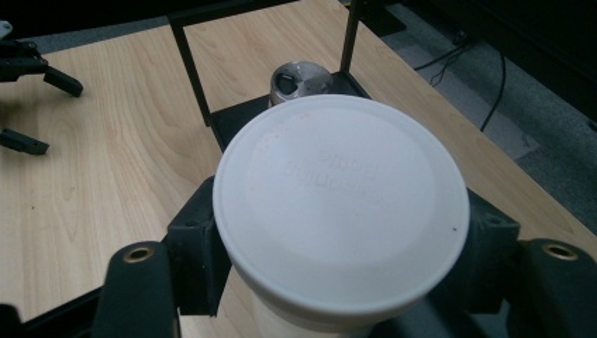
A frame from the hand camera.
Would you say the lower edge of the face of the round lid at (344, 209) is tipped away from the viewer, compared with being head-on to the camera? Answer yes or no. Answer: No.
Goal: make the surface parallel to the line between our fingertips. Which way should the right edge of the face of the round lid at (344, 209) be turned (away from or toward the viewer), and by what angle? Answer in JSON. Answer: {"turn": "none", "degrees": 0}
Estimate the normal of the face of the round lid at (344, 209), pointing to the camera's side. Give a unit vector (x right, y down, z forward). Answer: x=0.02, y=-0.56, z=-0.83
